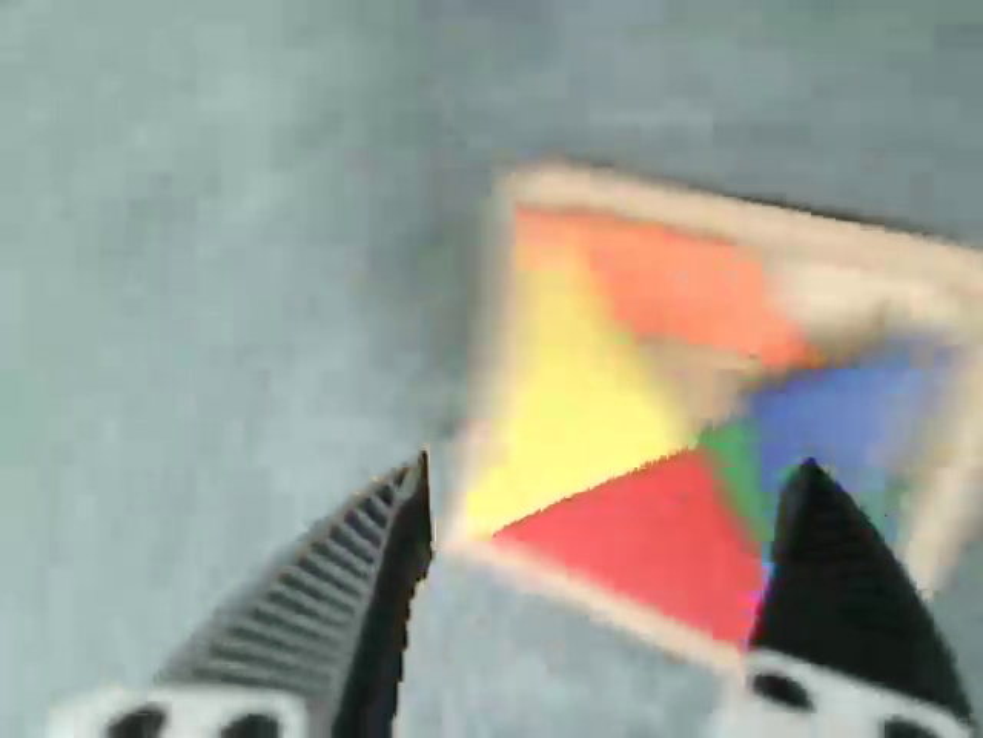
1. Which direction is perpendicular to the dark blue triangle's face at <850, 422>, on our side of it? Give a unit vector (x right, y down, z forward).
(-0.26, 0.17, -0.95)
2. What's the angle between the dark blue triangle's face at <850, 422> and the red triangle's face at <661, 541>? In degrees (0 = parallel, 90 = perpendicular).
6°
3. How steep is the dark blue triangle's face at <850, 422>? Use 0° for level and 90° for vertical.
6°
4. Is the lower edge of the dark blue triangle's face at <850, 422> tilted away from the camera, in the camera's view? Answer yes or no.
Yes
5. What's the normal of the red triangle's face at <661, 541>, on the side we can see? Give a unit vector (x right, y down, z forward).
(-0.35, 0.19, -0.92)
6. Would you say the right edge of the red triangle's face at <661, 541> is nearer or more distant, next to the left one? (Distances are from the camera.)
Nearer
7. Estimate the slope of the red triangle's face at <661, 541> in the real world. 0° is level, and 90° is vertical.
3°
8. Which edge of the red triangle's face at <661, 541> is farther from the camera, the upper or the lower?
The lower edge
